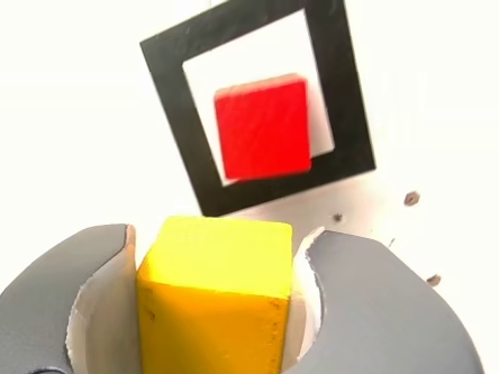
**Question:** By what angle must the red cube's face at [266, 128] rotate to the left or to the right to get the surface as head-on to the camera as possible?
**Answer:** turn it to the left by 4°

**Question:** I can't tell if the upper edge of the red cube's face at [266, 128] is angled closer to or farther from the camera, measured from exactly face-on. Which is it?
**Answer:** closer to the camera

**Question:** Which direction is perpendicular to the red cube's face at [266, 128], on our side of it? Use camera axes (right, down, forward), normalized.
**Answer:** (0.03, 0.41, -0.91)

